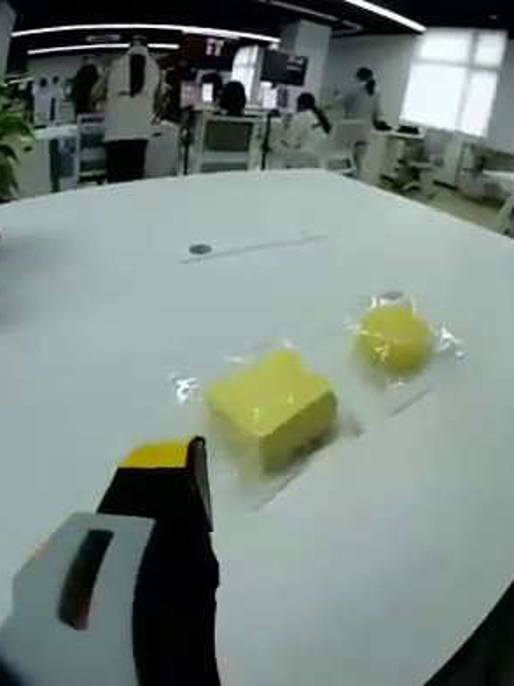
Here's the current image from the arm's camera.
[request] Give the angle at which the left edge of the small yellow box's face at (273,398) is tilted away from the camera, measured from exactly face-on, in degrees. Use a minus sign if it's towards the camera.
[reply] 2
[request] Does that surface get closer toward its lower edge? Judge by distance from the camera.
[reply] Yes
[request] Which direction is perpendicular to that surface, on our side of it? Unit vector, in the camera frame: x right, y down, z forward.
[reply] [-0.03, -0.81, -0.59]
